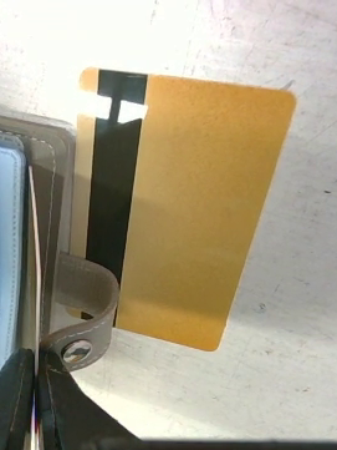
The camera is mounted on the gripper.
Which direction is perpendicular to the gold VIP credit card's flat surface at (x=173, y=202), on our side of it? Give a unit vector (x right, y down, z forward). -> (-0.15, 0.46, -0.87)
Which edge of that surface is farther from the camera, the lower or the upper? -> Lower
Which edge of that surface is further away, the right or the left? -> Left
